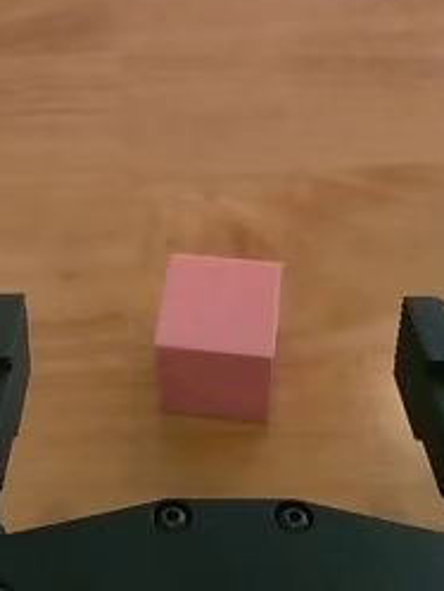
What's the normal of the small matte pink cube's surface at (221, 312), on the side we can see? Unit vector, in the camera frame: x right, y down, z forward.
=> [0.01, -0.62, -0.78]
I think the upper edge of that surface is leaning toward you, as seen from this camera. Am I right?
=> nope
